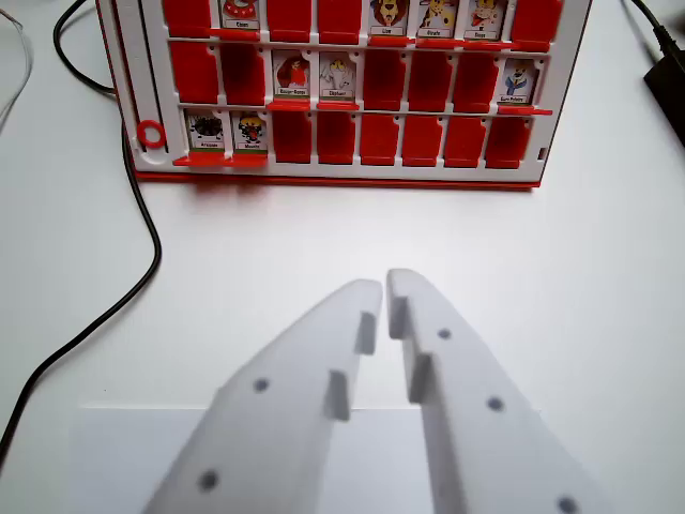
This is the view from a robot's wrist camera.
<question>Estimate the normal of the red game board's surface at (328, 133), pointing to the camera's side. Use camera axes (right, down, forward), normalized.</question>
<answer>[0.03, 0.51, -0.86]</answer>
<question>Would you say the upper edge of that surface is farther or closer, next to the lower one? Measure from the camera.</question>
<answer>Closer</answer>
